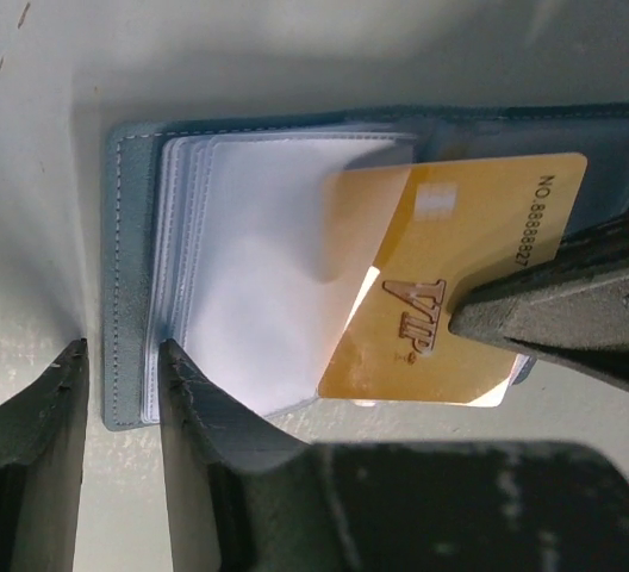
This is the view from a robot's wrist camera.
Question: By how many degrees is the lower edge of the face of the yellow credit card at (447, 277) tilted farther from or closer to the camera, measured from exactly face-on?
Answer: 34 degrees farther from the camera

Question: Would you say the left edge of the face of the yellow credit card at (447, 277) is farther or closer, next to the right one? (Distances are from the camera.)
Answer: Closer

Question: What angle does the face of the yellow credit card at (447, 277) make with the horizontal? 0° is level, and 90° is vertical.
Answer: 24 degrees

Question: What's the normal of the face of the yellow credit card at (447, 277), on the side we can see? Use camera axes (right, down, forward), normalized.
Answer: [0.08, 0.55, -0.83]

